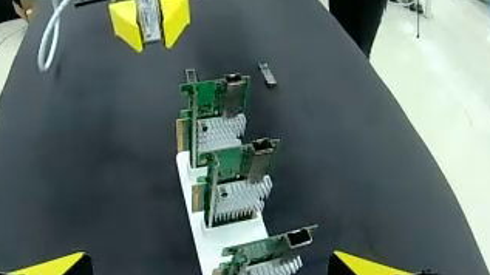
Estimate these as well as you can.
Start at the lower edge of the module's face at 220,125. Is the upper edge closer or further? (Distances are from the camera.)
closer
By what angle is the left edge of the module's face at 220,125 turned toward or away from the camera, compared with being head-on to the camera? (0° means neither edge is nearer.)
toward by 8°
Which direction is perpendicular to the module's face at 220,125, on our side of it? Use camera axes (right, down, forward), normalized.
[0.15, 0.73, -0.67]
